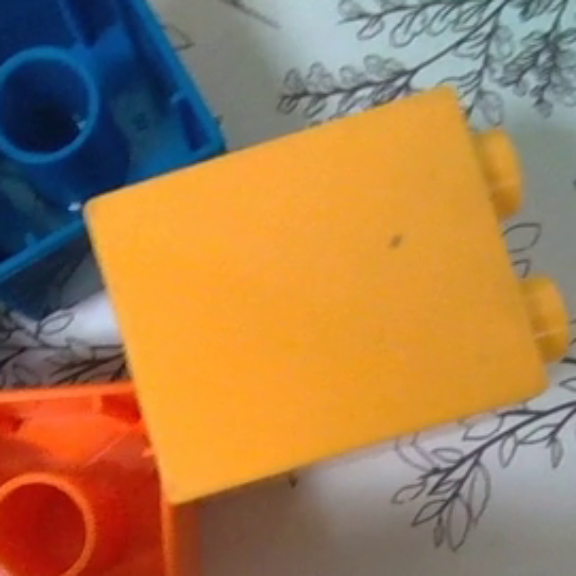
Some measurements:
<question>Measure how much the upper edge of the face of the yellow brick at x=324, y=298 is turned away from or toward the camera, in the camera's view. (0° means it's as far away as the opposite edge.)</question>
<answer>14 degrees away from the camera</answer>
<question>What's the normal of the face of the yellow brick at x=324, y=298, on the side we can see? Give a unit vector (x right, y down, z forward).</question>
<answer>(-0.02, -0.25, -0.97)</answer>
